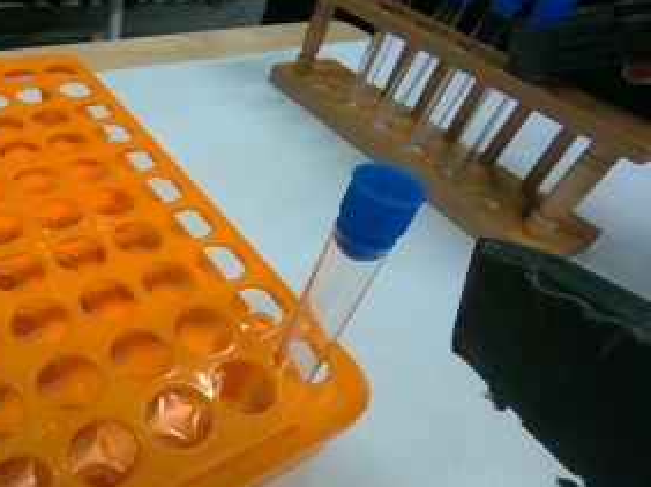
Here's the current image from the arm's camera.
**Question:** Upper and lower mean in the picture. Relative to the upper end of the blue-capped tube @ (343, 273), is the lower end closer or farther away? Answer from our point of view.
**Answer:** Farther away

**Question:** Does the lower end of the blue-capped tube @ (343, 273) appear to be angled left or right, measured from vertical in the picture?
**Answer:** Left

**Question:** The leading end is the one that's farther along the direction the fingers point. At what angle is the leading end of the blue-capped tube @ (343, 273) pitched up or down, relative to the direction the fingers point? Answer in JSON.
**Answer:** {"direction": "down", "degrees": 65}

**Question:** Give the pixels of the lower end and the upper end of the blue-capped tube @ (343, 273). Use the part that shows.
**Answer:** (290, 374) and (398, 167)

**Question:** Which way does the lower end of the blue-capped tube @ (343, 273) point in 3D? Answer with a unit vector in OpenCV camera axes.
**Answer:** [-0.32, 0.72, 0.62]

